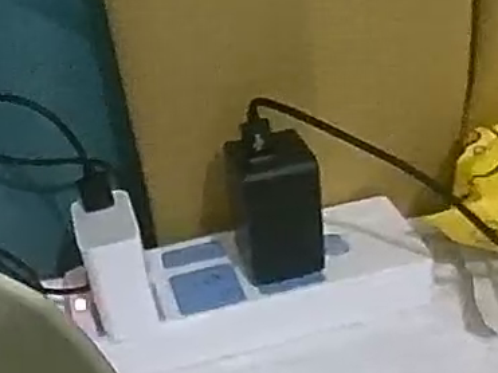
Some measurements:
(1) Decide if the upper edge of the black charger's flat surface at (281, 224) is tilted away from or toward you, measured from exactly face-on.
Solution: Toward
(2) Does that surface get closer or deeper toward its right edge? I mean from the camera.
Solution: Deeper
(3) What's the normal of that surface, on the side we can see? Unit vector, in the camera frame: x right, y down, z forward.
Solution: [0.18, 0.49, -0.85]
